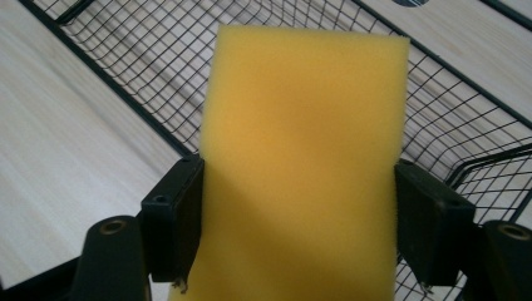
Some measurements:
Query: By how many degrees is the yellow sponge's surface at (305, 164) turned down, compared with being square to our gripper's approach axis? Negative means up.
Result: -21
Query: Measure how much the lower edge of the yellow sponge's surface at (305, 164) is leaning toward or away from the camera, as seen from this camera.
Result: 0 deg
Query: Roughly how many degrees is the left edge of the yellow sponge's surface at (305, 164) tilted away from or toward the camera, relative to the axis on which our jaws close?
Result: 5 deg away
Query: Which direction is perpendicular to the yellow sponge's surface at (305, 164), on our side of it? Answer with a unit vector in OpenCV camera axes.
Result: x=-0.08, y=-0.05, z=-1.00
